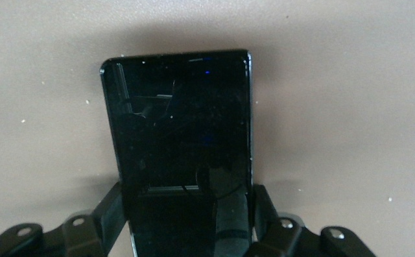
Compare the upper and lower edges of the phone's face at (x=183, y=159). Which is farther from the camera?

the lower edge

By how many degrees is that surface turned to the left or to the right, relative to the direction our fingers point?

to the left by 2°

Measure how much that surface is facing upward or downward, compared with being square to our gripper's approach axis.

downward by 8°

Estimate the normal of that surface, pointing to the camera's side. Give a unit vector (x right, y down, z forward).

(-0.02, 0.36, -0.93)

